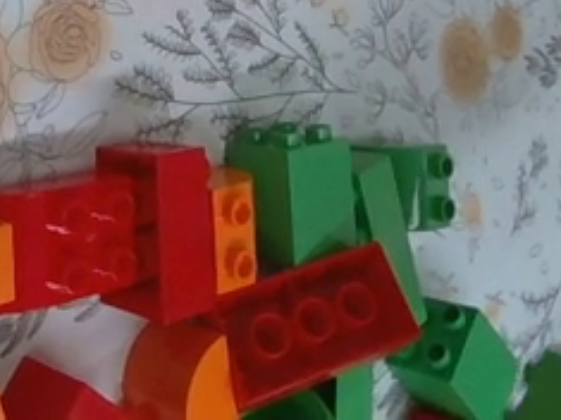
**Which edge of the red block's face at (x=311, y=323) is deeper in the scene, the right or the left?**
the right edge

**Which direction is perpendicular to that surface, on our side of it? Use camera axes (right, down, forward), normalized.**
[0.39, -0.19, -0.90]

